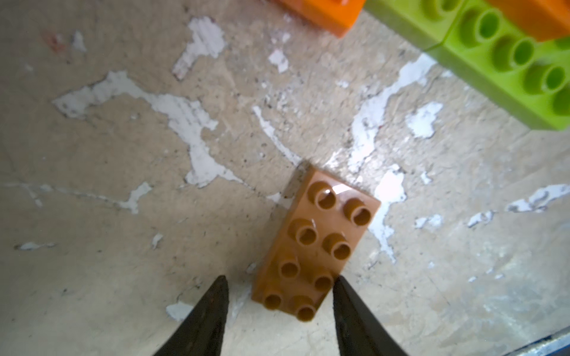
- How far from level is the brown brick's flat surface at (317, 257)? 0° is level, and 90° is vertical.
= 3°.
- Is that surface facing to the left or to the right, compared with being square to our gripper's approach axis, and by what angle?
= To the right by 2°.
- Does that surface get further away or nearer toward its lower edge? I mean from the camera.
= Further away.
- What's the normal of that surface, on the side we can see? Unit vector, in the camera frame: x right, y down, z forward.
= x=0.05, y=0.24, z=-0.97
